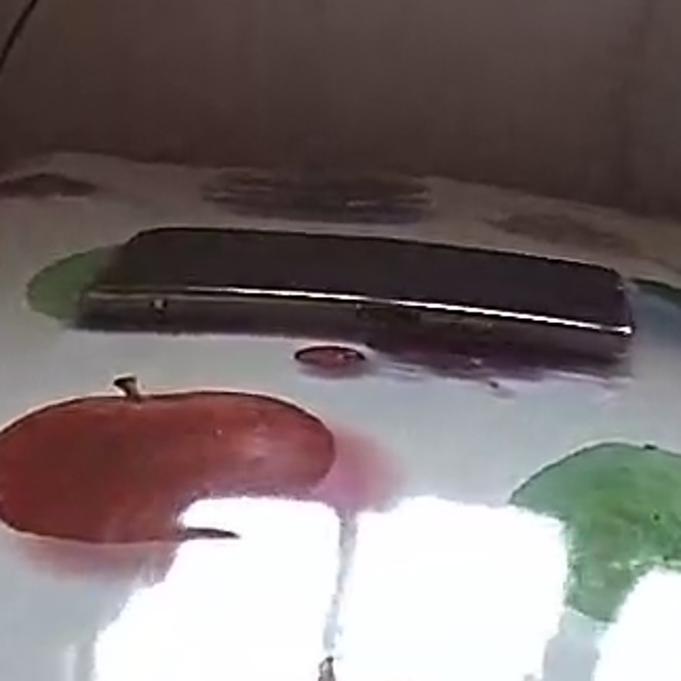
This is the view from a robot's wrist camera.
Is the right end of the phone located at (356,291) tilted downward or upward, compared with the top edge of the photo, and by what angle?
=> 5 degrees down
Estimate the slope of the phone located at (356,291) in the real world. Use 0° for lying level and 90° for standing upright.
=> 0 degrees
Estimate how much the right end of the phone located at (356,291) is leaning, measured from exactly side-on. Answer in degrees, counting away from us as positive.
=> -5
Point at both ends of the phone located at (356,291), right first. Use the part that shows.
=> (633,330) and (78,277)
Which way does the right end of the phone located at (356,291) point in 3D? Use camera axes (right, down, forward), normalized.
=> [0.99, 0.13, -0.09]
